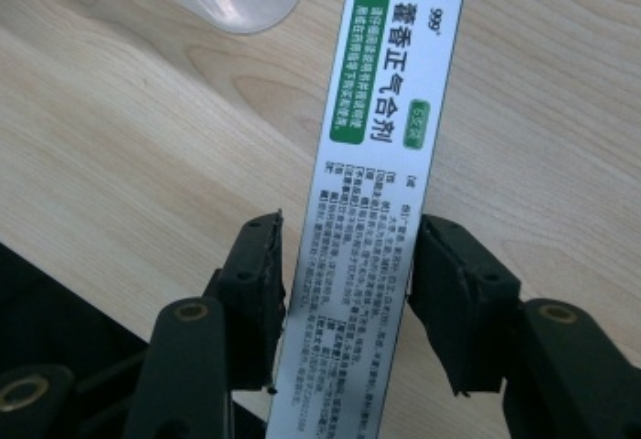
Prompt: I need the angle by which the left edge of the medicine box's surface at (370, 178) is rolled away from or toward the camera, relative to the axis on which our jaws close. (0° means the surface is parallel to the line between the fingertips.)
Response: 7° away

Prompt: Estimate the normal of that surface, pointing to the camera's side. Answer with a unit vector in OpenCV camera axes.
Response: [-0.09, 0.09, -0.99]

